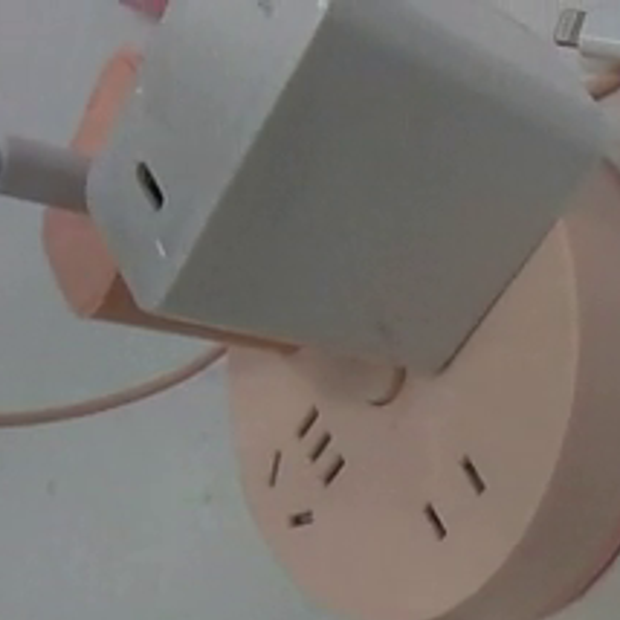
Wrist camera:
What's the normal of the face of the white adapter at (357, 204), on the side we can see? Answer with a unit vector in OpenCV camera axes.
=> [0.33, 0.70, -0.63]
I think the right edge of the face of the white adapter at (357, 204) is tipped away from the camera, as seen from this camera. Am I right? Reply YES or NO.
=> YES
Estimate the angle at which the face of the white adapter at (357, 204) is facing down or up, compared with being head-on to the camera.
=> 44° down
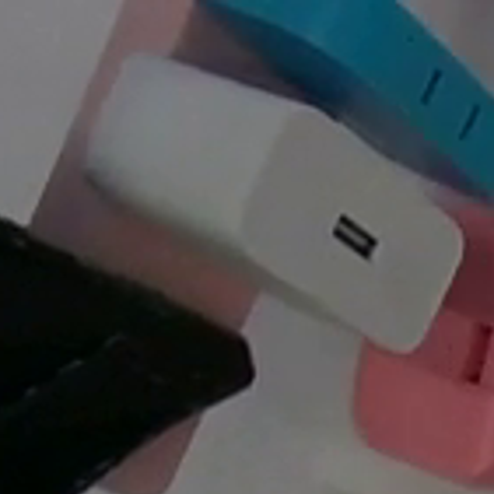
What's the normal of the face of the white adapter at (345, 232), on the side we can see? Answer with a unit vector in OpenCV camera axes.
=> [0.48, 0.20, -0.85]
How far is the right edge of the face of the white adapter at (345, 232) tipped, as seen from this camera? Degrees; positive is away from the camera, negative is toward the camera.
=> 33
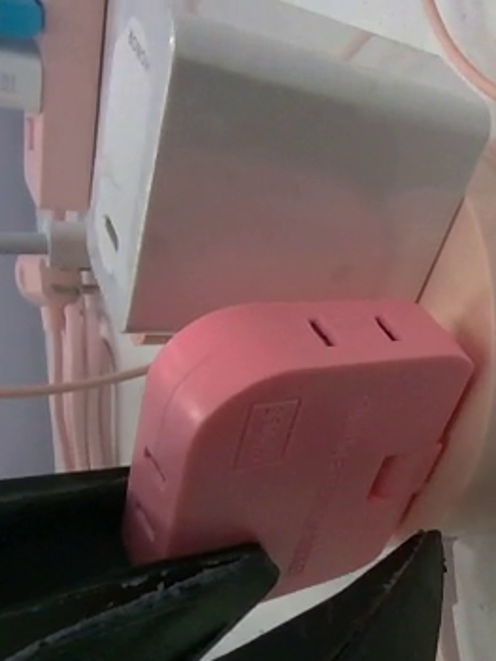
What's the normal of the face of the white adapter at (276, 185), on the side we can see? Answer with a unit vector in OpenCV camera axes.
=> [0.26, 0.62, -0.74]
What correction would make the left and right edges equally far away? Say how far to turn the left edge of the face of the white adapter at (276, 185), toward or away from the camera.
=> turn it 18° away from the camera
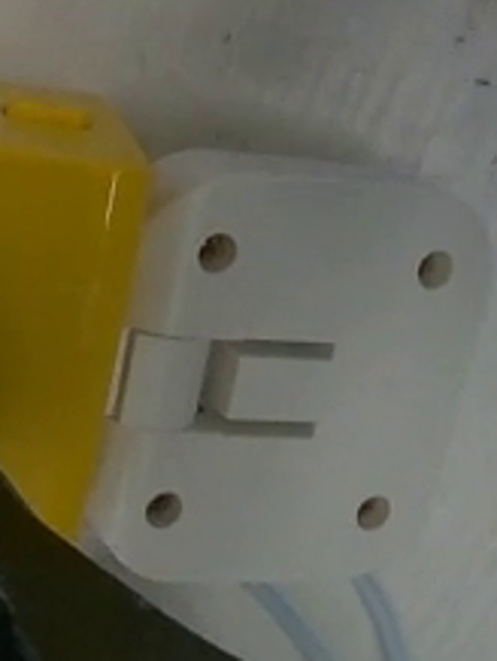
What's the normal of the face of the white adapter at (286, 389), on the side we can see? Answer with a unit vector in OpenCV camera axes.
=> [0.47, 0.36, -0.81]
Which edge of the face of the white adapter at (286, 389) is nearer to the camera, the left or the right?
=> the left edge
